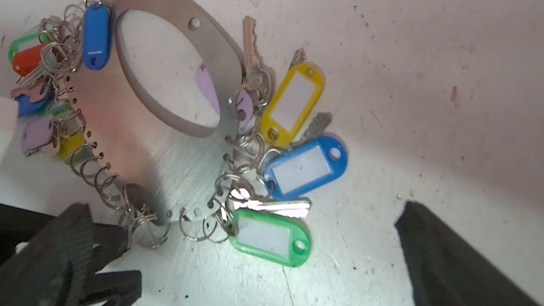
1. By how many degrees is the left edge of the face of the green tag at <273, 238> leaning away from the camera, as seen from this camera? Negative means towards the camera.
20
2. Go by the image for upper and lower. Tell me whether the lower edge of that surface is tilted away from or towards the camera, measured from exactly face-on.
away from the camera
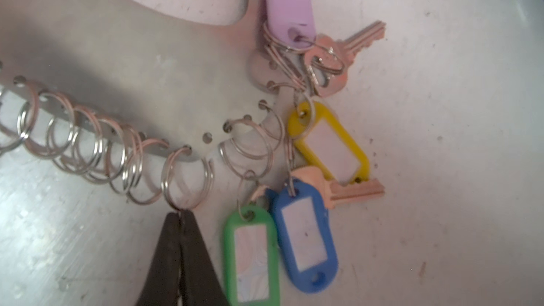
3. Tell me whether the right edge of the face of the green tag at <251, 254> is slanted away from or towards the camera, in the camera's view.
away from the camera
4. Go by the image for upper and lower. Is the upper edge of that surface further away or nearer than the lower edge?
nearer
